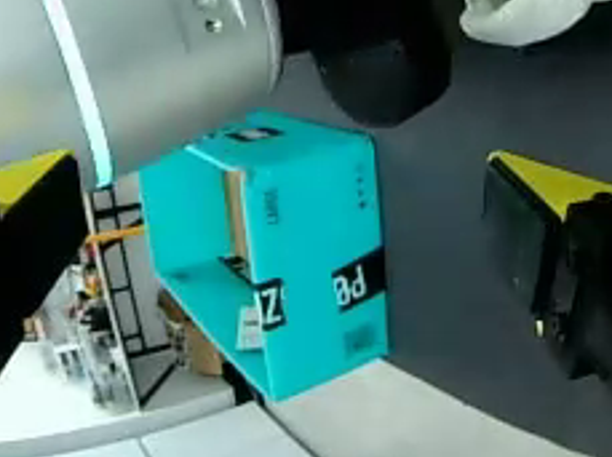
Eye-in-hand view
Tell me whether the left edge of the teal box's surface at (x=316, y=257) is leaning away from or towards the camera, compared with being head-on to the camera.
towards the camera
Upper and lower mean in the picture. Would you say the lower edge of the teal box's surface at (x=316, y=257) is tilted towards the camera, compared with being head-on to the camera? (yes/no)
no
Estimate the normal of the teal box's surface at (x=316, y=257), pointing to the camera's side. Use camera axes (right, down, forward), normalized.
(0.55, 0.27, -0.79)
